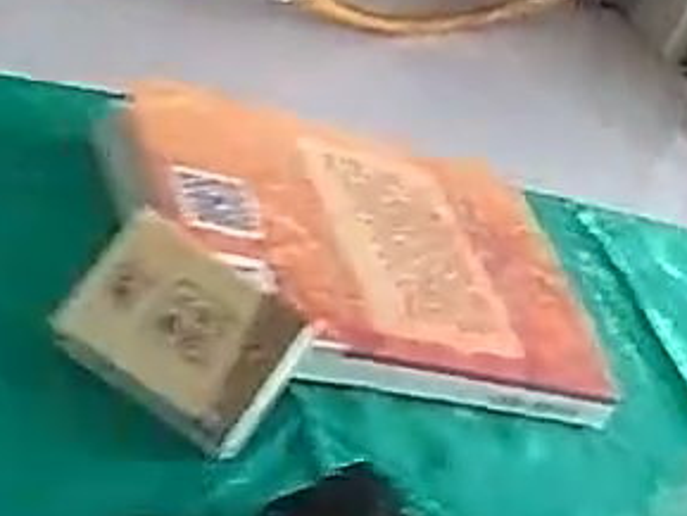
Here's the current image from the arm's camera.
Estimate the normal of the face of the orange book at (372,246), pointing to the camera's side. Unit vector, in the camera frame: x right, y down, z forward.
[0.45, -0.72, -0.53]
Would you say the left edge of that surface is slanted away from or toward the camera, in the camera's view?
toward the camera
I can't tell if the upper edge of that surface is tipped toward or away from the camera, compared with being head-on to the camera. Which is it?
away from the camera
